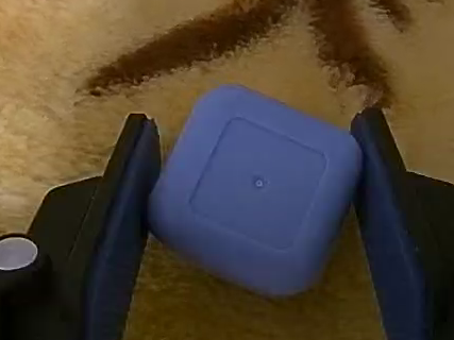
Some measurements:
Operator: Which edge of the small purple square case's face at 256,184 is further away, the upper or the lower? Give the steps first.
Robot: Normal (right, down, forward): [0.07, -0.29, -0.96]
Result: upper
